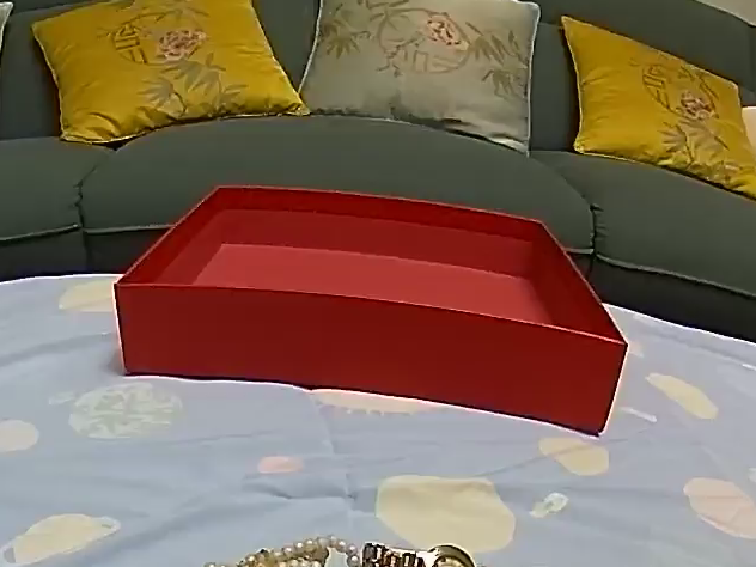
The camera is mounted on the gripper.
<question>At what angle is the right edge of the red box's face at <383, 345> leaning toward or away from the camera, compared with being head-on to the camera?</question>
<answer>Toward the camera by 2°</answer>
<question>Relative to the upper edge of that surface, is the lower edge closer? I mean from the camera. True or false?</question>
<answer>False</answer>
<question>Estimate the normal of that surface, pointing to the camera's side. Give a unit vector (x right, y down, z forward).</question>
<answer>(-0.03, 0.29, -0.96)</answer>
